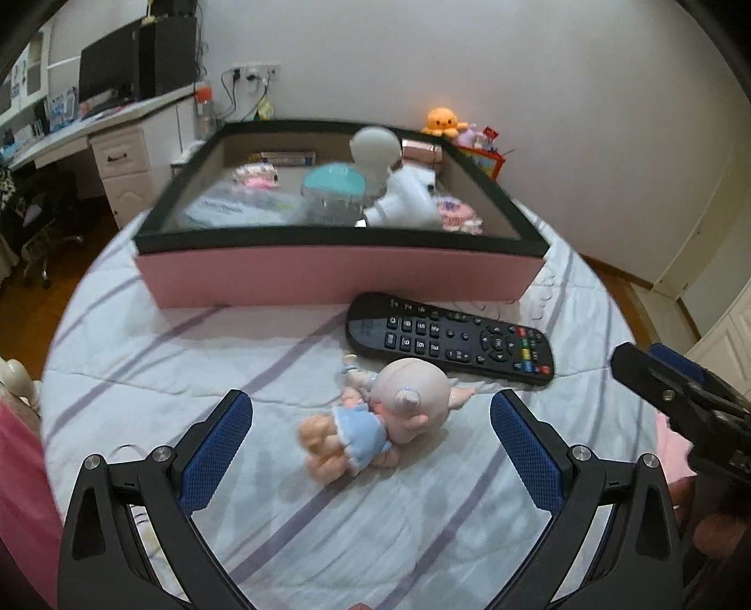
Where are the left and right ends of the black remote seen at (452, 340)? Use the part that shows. (346, 316) and (556, 361)
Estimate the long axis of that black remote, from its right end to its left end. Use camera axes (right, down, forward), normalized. (-0.97, -0.22, -0.07)
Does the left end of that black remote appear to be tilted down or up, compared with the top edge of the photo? up
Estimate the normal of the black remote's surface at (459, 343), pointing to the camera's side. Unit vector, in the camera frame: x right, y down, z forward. (0.18, -0.57, -0.80)
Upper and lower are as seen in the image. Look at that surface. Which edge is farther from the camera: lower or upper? upper
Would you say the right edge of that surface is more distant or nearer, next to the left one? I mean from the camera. more distant
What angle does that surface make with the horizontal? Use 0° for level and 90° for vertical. 5 degrees
